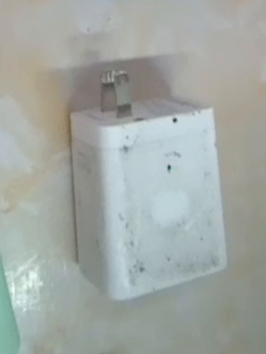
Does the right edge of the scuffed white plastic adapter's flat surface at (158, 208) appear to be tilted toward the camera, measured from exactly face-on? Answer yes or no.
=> No.
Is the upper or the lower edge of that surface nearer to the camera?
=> The upper edge.
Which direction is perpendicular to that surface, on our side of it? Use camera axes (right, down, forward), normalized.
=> (0.51, 0.22, -0.83)
